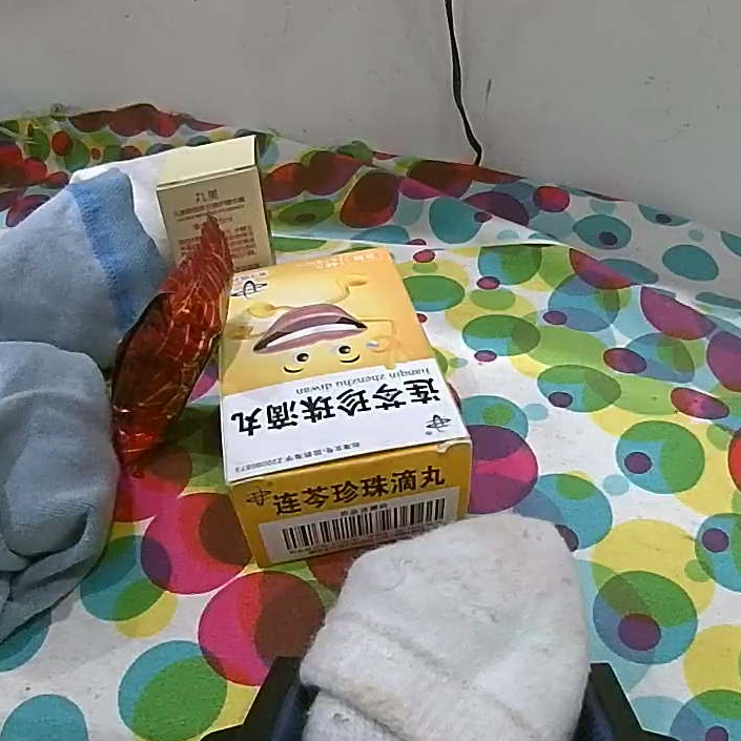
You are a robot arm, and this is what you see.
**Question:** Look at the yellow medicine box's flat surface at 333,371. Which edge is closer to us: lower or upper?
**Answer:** Lower

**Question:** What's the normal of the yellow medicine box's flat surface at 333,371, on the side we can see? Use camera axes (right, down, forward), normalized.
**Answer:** (-0.06, -0.78, -0.63)

